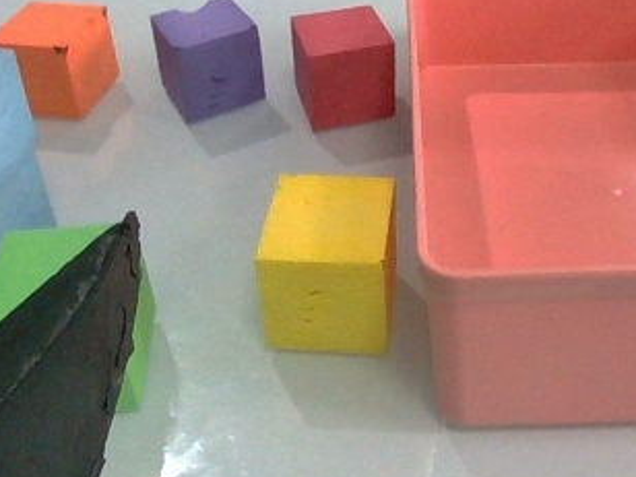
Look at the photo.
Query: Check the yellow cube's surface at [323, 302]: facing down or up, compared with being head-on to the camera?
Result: down
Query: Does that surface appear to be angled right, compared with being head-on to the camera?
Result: no
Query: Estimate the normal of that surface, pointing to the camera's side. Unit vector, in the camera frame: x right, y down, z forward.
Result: x=-0.14, y=0.69, z=-0.71
